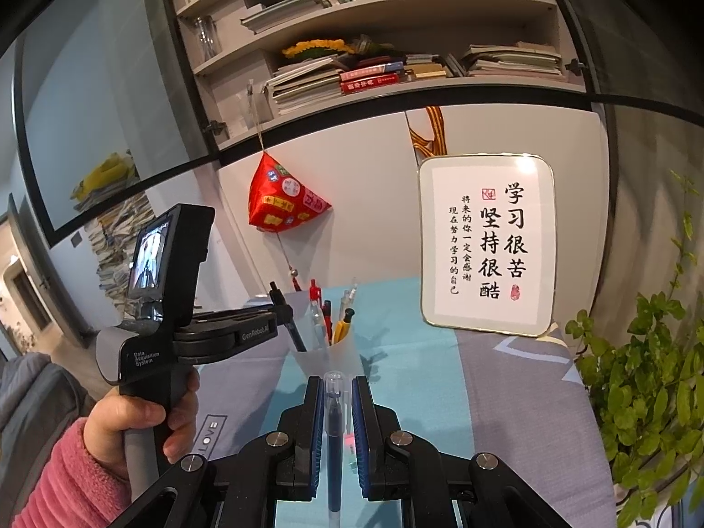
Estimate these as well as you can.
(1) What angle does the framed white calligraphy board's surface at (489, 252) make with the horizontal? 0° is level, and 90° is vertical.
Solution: 65°.
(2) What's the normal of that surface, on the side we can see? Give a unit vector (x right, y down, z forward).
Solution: [-0.51, 0.07, -0.86]
